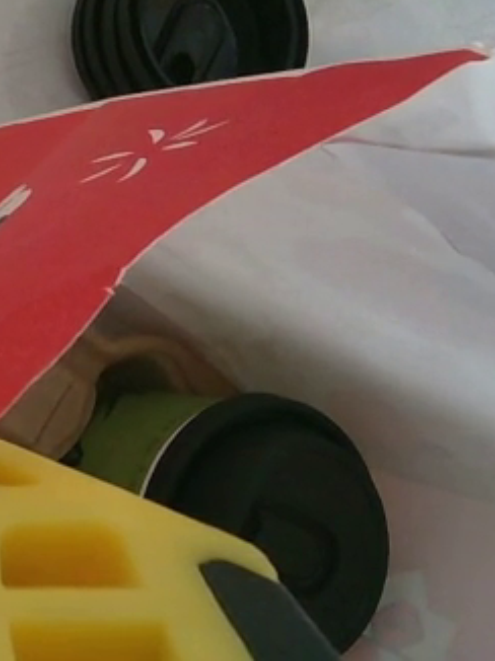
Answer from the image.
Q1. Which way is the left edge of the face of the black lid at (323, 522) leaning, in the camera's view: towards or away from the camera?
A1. Towards

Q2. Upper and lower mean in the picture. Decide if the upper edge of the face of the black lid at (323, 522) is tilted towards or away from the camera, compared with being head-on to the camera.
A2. Towards

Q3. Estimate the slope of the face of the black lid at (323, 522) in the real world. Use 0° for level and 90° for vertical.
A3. 2°

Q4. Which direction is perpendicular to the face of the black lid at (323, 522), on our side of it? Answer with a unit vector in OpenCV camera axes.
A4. (0.63, 0.13, -0.76)

